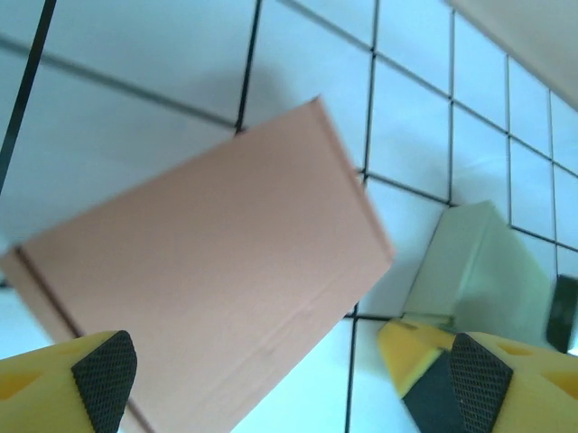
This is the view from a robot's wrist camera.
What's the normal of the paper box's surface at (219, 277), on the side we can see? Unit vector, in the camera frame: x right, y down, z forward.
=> (0.51, -0.12, -0.85)
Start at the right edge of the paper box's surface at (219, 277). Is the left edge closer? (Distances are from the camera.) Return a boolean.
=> True
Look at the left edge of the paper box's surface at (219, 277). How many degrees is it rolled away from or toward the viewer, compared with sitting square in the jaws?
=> 31 deg toward.
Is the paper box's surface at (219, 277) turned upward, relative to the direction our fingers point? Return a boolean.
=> True
